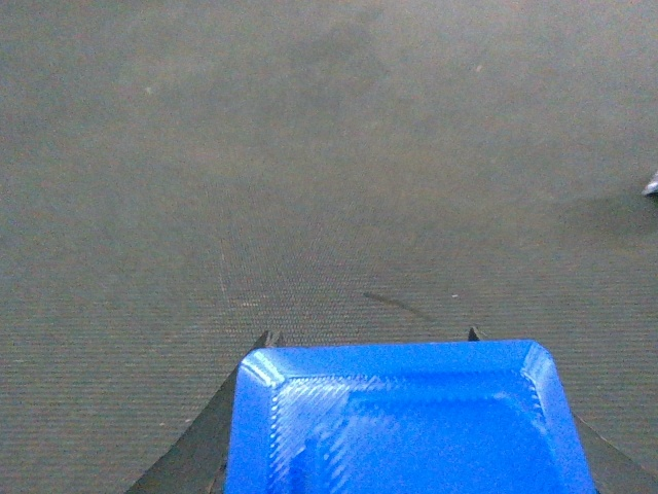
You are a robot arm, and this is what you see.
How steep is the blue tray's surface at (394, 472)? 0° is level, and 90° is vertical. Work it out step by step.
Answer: Normal (right, down, forward): x=0.01, y=-0.66, z=-0.75
Up: x=-0.05, y=-0.66, z=-0.75
Result: 4 degrees
